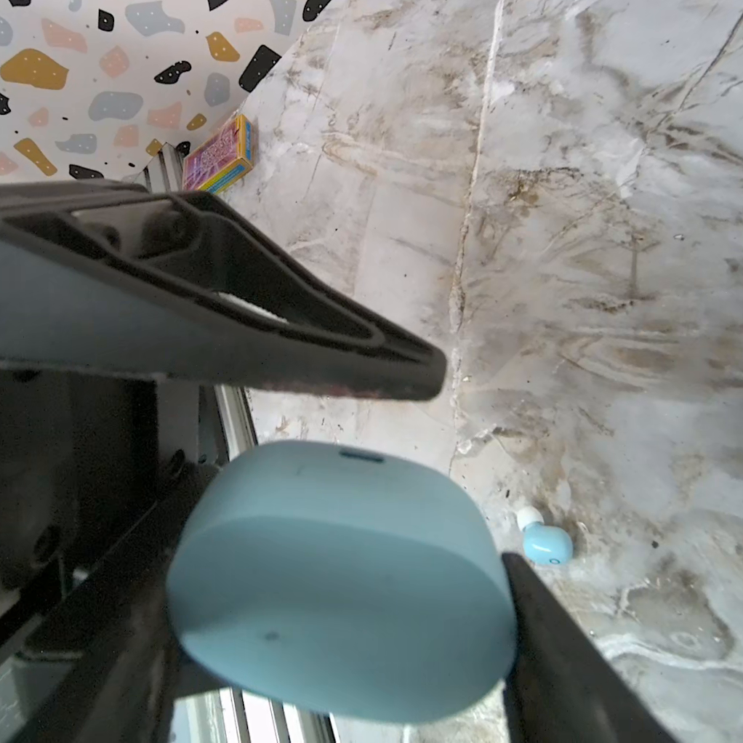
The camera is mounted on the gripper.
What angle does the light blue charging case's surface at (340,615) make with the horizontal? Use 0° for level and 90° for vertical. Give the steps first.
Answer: Normal (right, down, forward): x=-0.02, y=0.42, z=-0.91
Up: x=-0.53, y=-0.25, z=-0.81
Result: 50 degrees
